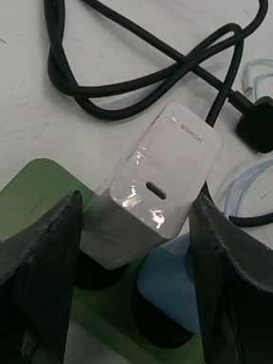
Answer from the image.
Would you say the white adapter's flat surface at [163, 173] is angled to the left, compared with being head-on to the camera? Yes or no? No
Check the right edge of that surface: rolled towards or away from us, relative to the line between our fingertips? Away
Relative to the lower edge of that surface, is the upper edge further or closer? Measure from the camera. Further
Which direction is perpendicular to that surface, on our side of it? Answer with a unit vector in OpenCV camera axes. x=0.35, y=-0.37, z=-0.86
